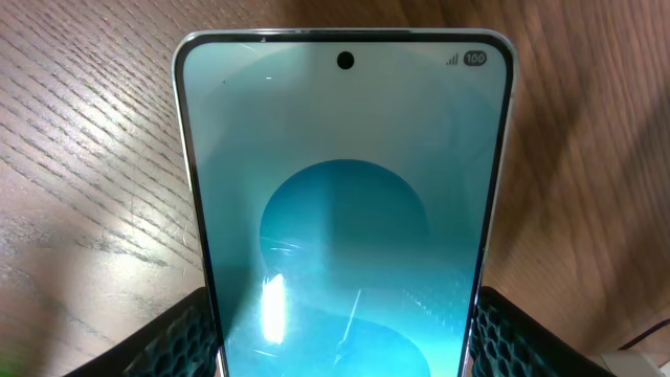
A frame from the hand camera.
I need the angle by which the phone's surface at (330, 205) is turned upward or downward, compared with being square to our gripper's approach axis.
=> 2° up
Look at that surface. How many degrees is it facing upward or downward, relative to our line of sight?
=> 27° down
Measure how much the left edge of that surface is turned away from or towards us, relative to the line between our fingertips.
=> 0°
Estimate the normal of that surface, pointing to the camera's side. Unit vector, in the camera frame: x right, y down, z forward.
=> x=-0.01, y=0.41, z=-0.91
